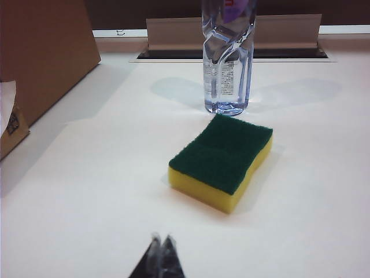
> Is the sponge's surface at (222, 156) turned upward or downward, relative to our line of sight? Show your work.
Normal (right, down, forward): (-0.06, -0.76, -0.64)
Result: Upward
